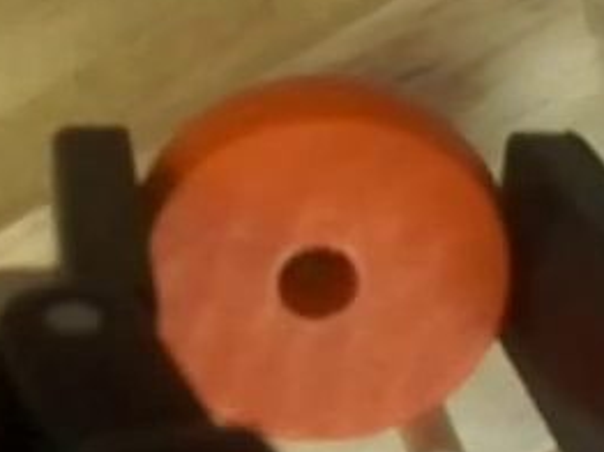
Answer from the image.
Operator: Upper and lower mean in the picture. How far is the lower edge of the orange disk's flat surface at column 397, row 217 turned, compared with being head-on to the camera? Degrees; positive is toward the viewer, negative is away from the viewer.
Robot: -16
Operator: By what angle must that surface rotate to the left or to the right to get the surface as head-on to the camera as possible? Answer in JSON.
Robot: {"turn": "left", "degrees": 8}
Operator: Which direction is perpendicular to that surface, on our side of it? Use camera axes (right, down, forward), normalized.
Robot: (0.08, 0.27, -0.96)
